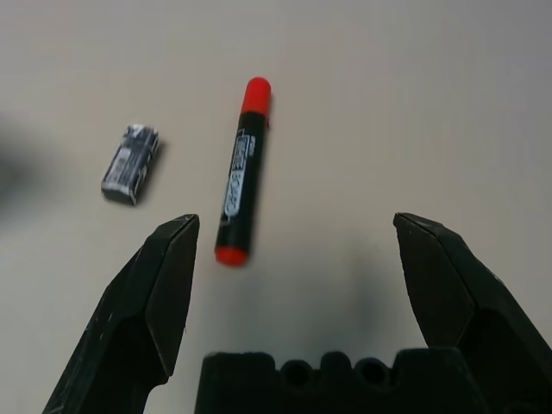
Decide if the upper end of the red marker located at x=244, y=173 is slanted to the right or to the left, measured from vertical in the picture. To the right
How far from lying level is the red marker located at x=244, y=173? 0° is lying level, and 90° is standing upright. 0 deg
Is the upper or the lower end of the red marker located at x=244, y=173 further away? The upper end
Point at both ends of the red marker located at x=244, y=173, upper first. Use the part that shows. x=261, y=77 and x=228, y=265
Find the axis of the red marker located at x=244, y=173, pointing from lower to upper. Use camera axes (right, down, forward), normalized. [0.11, -0.91, 0.40]
